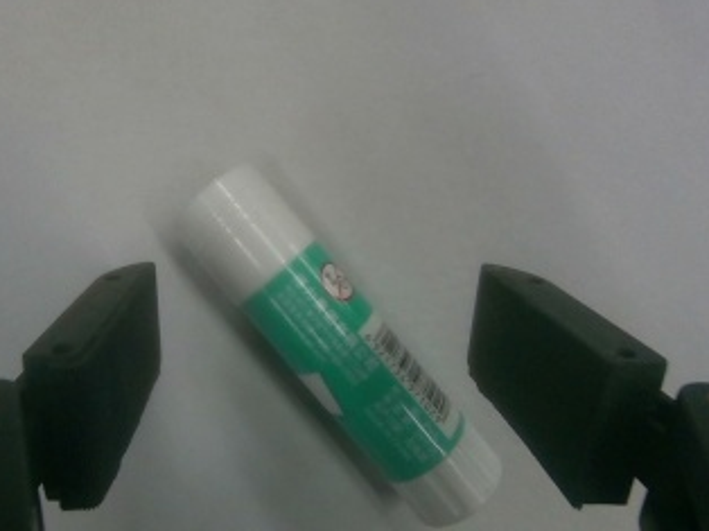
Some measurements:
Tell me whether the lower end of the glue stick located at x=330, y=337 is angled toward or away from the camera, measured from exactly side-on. away
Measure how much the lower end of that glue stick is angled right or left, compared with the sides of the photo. 39 deg right
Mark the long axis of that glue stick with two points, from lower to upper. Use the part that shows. x=470, y=513 and x=209, y=185
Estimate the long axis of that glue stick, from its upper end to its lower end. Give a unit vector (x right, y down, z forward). (0.61, 0.78, 0.11)
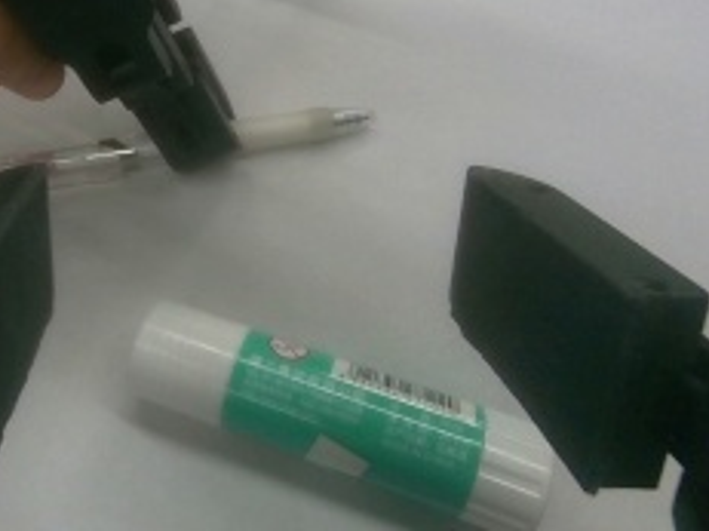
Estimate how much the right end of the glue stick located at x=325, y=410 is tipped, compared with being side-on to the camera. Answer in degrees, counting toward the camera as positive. 1
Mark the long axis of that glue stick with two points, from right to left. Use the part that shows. x=547, y=492 and x=137, y=340
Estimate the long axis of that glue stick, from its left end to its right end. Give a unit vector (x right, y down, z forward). (0.96, 0.28, -0.04)
